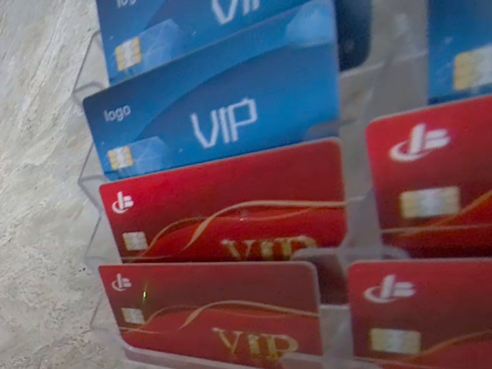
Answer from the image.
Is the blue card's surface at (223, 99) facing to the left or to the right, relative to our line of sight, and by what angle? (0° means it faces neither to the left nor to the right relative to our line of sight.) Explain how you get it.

Normal (right, down, forward): x=-0.49, y=0.45, z=-0.75
Result: To the left by 33 deg

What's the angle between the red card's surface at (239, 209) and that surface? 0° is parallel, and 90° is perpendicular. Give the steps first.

Normal (right, down, forward): x=-0.48, y=0.48, z=-0.73
Other normal: x=-0.49, y=0.45, z=-0.75
Result: 2 deg

